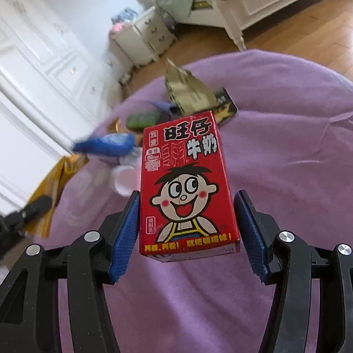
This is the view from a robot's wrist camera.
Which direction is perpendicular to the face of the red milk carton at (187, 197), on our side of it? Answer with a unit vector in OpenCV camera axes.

[-0.29, -0.50, -0.81]

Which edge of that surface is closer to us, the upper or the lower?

Lower.

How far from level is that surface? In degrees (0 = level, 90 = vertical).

20 degrees.

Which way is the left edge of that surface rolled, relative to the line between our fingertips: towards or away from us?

Away.

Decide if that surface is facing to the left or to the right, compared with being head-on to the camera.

Left.

